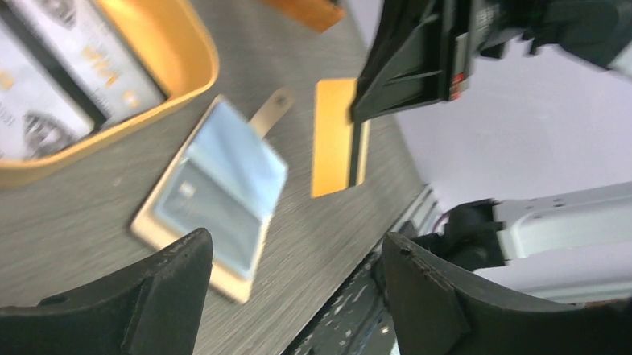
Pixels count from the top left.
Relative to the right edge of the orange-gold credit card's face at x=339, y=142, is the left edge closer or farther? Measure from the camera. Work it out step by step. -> Normal (right, down, forward): x=0.60, y=0.28, z=-0.75
Result: closer
